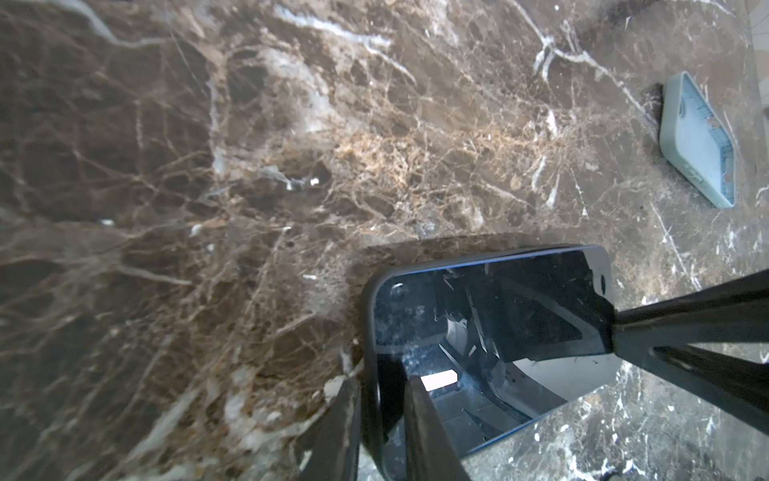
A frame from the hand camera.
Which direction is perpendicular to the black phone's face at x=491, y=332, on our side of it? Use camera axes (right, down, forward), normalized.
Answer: (0.42, -0.02, -0.91)
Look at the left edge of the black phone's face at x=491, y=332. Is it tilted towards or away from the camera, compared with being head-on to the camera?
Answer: Towards the camera.
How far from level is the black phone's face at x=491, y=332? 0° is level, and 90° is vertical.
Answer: 3 deg.
